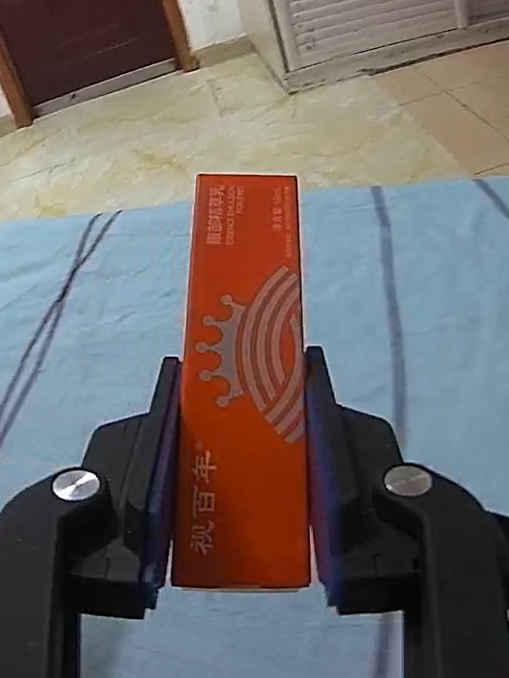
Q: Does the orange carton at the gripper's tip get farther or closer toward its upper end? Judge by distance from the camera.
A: Farther
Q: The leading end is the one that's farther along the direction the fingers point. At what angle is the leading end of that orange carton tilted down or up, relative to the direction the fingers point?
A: Up by 41°
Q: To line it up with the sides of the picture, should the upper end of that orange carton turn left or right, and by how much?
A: Turn it left by 1°
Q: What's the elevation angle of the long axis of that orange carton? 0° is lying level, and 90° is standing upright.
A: 19°
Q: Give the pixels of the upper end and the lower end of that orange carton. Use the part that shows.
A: [243, 175] and [238, 588]
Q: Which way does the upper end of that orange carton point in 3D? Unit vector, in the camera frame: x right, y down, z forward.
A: (0.00, -0.92, 0.39)
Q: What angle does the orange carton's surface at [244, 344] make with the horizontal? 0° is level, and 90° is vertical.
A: 23°
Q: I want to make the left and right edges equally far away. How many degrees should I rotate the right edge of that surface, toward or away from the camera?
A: 0°
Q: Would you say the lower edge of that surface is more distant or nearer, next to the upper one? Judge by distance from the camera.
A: Nearer
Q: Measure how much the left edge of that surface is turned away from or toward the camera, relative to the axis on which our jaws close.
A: 0°
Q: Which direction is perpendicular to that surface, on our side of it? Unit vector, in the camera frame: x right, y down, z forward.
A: (0.02, -0.41, -0.91)
